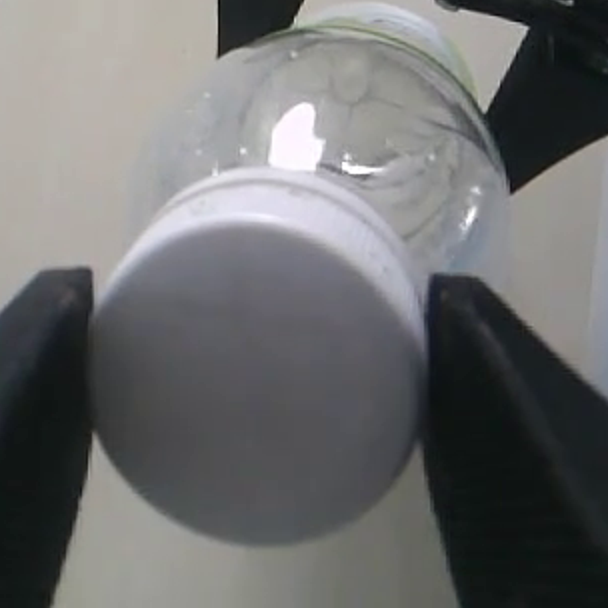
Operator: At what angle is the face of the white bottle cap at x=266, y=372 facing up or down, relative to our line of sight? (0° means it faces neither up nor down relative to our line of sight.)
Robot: Down by 25°.
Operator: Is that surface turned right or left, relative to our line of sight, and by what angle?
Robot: Left by 8°.
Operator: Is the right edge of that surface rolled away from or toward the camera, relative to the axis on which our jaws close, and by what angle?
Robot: Toward by 7°.
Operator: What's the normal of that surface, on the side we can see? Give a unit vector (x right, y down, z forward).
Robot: [-0.09, 0.36, -0.93]
